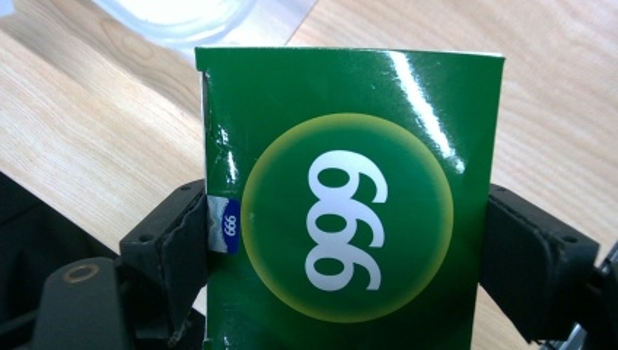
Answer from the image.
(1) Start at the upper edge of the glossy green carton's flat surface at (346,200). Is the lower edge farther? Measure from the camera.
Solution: yes
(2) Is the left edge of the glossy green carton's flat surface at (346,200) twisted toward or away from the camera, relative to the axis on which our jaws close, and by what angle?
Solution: 3 degrees away
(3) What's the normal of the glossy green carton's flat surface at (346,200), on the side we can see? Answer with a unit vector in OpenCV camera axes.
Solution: x=-0.04, y=0.15, z=-0.99
